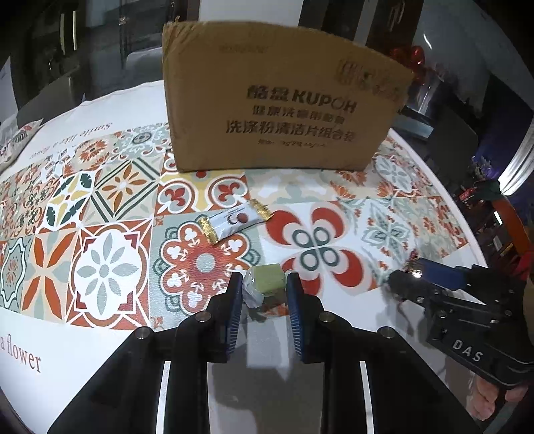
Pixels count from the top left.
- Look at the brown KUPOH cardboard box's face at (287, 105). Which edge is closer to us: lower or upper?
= upper
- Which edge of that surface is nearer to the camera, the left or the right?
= left
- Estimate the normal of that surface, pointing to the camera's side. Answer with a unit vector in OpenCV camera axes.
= x=0.18, y=0.82, z=-0.54
